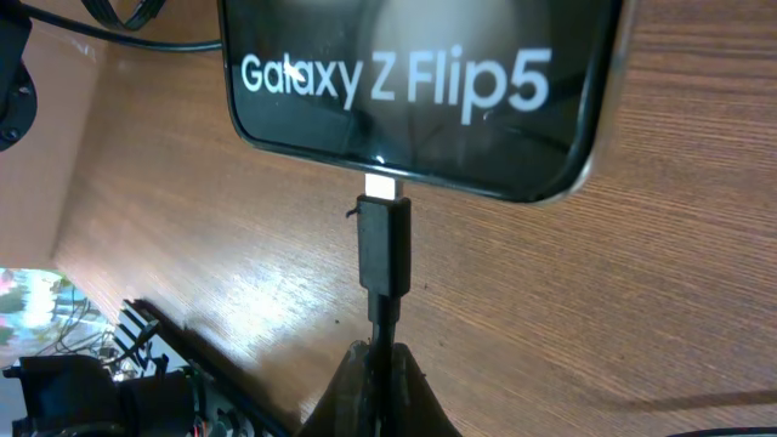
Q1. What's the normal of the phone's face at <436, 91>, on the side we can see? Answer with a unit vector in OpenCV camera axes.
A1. x=-0.57, y=0.25, z=-0.78

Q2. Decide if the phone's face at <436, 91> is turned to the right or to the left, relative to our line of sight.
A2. Left

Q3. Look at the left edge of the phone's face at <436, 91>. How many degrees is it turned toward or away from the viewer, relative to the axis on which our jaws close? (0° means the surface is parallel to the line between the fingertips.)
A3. Away by 35 deg

